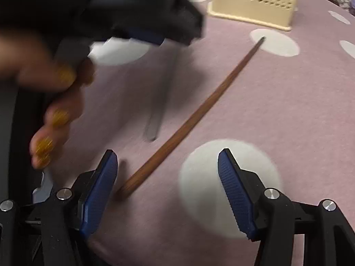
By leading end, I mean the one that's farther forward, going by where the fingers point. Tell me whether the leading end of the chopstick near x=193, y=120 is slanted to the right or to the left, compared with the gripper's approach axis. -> Right
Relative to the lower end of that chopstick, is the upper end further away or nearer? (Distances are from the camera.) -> Further away
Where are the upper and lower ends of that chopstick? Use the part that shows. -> x=264, y=37 and x=118, y=199
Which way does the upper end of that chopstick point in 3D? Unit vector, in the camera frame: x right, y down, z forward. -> (0.61, -0.65, 0.47)
